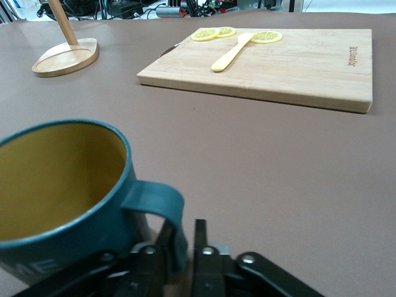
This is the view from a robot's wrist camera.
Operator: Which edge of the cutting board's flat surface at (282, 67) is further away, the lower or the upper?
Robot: upper
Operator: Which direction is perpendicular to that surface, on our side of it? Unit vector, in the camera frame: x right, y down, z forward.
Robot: [-0.14, -0.73, -0.67]
